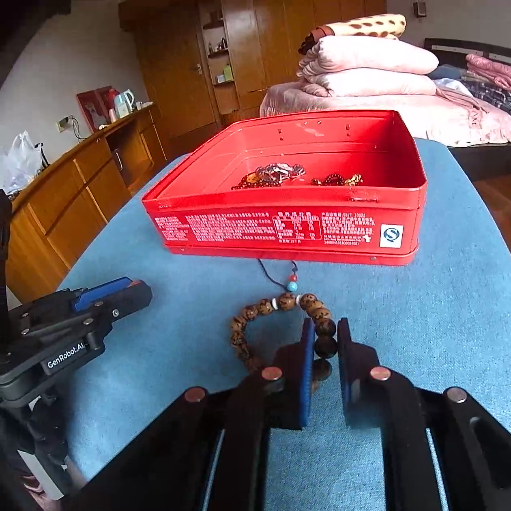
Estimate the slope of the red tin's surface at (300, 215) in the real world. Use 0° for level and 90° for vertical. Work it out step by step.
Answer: Normal (right, down, forward): [-0.34, 0.71, -0.62]
Up: [-0.29, -0.70, -0.65]
Result: 90 degrees
